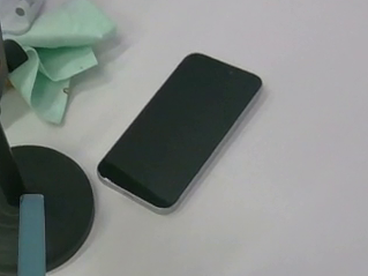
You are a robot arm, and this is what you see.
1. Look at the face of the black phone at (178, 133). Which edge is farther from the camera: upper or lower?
Upper
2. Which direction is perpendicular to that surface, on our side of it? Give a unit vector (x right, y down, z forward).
x=0.05, y=-0.60, z=-0.80
